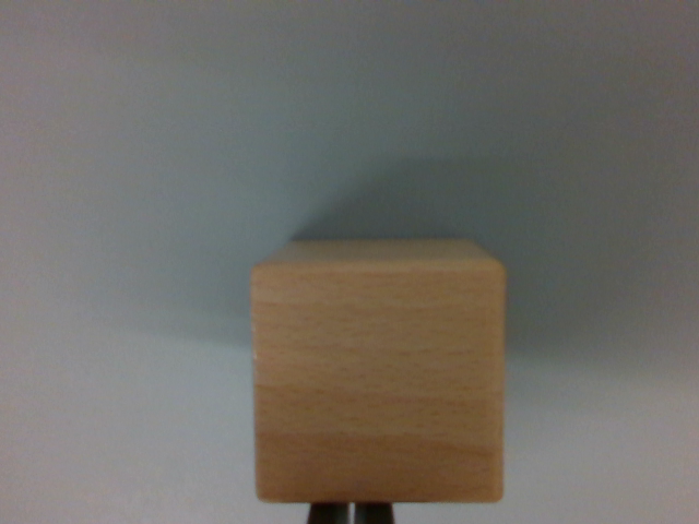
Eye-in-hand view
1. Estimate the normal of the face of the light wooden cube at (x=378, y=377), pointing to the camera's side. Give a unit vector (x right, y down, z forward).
[-0.04, 0.06, -1.00]
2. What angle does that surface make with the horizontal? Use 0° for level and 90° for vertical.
4°
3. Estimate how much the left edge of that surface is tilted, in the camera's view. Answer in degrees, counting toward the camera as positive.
0
